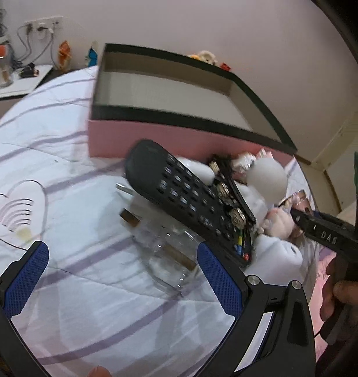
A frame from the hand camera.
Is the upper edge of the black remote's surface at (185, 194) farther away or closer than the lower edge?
farther away
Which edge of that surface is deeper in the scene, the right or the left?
right
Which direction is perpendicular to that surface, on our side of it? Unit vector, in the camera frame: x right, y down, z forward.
[0.67, -0.40, -0.63]
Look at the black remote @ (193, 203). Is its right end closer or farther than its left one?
farther
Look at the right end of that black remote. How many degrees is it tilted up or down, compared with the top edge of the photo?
down by 39°
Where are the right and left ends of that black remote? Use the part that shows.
(255, 256) and (127, 153)
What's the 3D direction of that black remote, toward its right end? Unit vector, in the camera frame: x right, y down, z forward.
[0.72, 0.55, 0.42]
